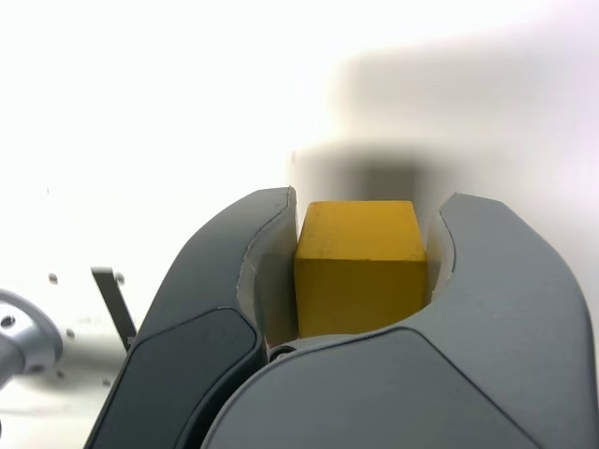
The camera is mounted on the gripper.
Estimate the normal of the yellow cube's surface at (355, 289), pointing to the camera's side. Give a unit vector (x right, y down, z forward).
x=-0.13, y=0.44, z=-0.89

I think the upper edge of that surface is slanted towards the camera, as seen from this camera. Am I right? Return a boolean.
True

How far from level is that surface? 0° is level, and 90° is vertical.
2°.

